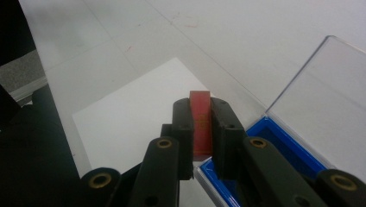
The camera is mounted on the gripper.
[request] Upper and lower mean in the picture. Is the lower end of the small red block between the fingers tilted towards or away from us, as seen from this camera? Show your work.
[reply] Ends: lower (204, 160); upper (199, 90)
Axis, upper to lower (right, down, forward): [0.02, 0.90, -0.44]
Result: Towards.
